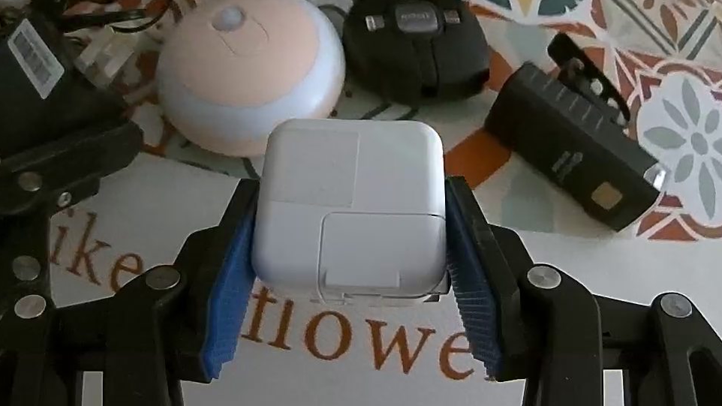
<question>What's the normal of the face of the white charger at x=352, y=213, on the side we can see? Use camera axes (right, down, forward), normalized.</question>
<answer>[0.00, -0.33, -0.94]</answer>
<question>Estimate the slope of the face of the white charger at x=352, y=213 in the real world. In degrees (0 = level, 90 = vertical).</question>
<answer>2 degrees</answer>
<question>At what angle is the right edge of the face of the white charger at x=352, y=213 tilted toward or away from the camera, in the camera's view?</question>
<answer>Toward by 1 degree</answer>
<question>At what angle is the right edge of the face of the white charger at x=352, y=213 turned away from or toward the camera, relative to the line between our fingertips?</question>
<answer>Toward by 1 degree</answer>
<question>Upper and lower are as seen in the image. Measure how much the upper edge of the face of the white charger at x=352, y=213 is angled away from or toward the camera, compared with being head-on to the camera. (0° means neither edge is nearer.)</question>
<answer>Away by 18 degrees</answer>
